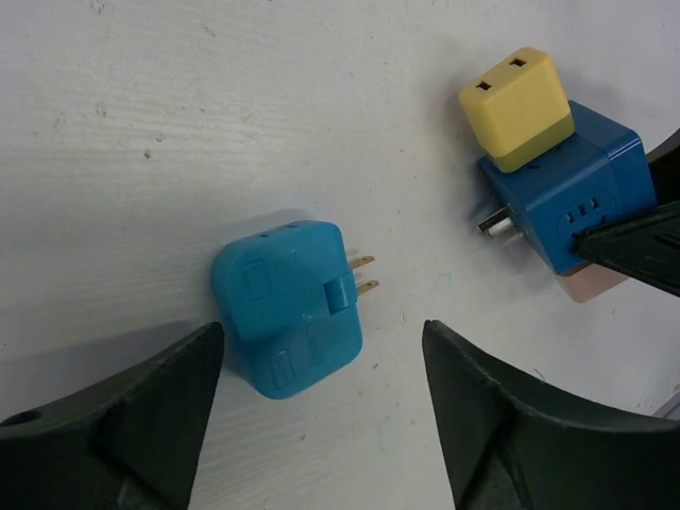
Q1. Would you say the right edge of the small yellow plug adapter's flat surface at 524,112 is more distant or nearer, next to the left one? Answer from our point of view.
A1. more distant

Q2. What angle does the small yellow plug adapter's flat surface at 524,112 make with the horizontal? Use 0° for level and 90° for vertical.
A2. 35°

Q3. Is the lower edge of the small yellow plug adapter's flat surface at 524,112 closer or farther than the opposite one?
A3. farther

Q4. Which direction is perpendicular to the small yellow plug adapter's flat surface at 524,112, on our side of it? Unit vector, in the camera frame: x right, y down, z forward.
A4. x=0.10, y=0.48, z=-0.87

